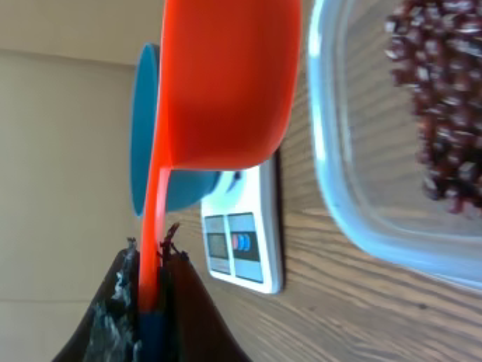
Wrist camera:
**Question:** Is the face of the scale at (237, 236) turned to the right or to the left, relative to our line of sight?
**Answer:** left

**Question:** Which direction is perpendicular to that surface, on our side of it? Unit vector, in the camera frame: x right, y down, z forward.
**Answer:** (-0.92, 0.08, -0.38)

